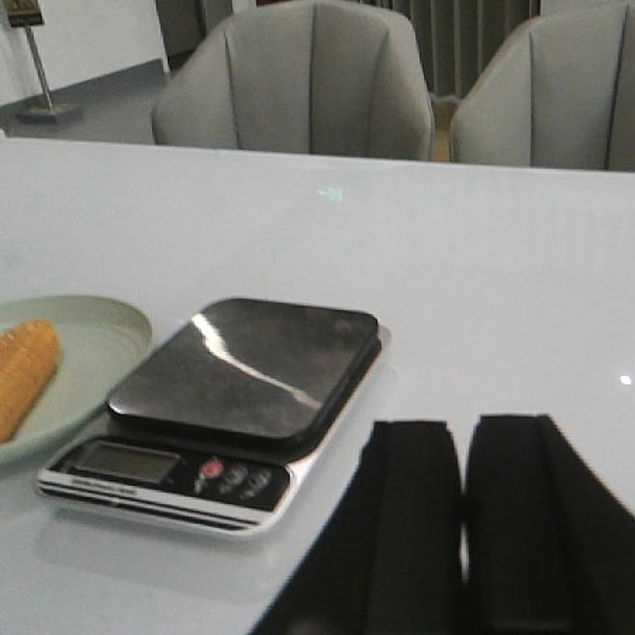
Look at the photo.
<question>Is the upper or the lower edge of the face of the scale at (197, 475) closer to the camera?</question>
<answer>Lower.</answer>
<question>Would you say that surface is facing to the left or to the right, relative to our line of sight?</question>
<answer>Left.</answer>
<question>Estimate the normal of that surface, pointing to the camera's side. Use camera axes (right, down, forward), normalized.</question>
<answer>[-0.16, -0.79, -0.60]</answer>
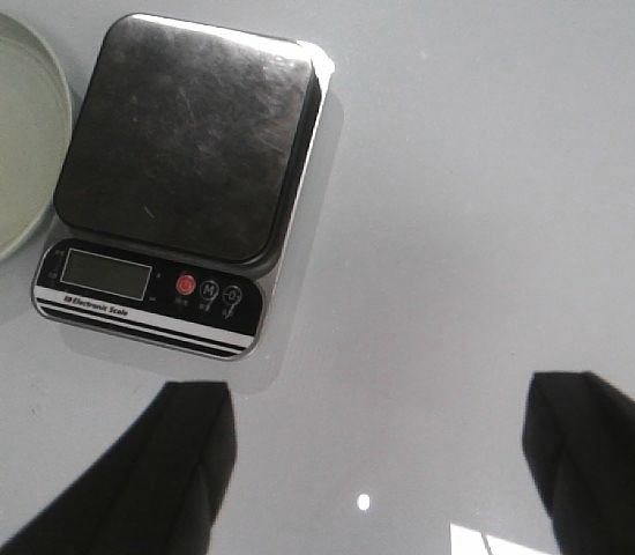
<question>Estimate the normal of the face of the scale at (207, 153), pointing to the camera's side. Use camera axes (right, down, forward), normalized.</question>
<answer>[-0.15, -0.14, -0.98]</answer>
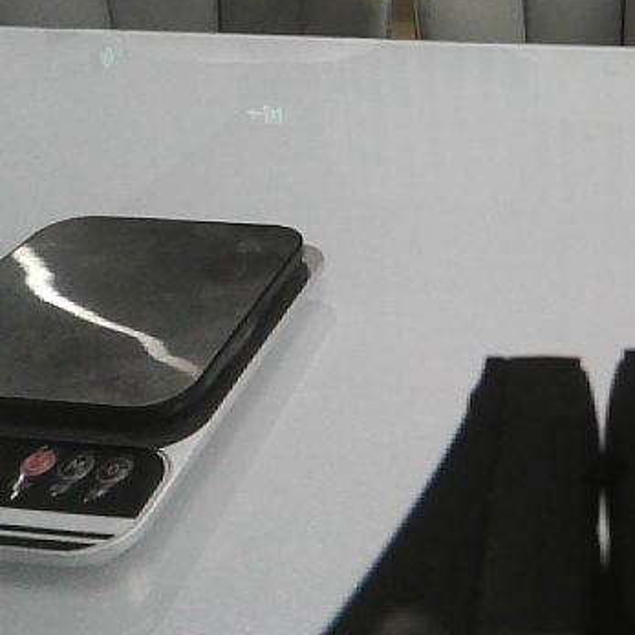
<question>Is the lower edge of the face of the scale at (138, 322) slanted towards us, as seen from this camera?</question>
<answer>Yep.</answer>
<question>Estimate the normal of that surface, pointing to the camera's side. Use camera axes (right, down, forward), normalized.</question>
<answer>[-0.13, -0.82, -0.56]</answer>
